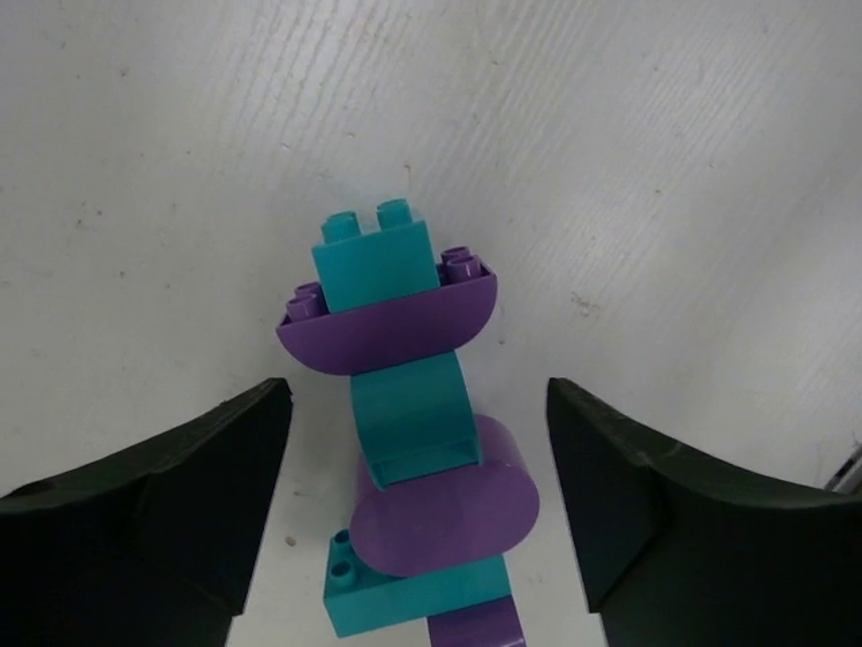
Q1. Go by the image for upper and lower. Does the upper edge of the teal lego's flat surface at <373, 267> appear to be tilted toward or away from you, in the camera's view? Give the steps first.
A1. Normal (right, down, forward): x=0.09, y=0.26, z=-0.96
Result: toward

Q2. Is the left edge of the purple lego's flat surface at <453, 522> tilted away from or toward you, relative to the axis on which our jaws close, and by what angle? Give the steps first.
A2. Normal (right, down, forward): x=0.08, y=0.32, z=-0.94
Line between the fingertips: x=1.00, y=-0.01, z=-0.01
Result: 5° toward

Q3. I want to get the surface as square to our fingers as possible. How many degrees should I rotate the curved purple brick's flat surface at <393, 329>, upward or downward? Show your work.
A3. Normal (right, down, forward): x=0.09, y=0.35, z=-0.93
Fingers: x=0.00, y=-0.77, z=0.64
Result: turn it 29° down

